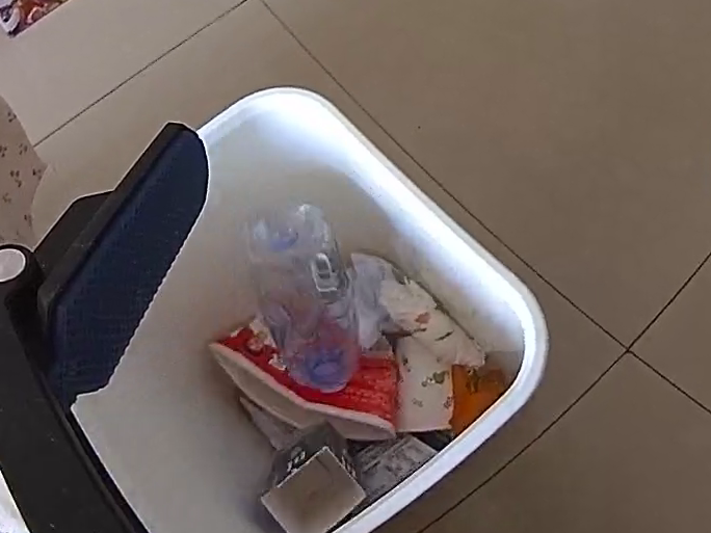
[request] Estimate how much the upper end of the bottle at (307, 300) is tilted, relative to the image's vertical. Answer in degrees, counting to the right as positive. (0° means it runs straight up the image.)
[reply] -15
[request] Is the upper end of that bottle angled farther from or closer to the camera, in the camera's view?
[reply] Closer
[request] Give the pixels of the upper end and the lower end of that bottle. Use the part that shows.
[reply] (284, 207) and (333, 391)
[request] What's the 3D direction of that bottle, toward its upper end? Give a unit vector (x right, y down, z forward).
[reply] x=-0.13, y=-0.76, z=-0.64
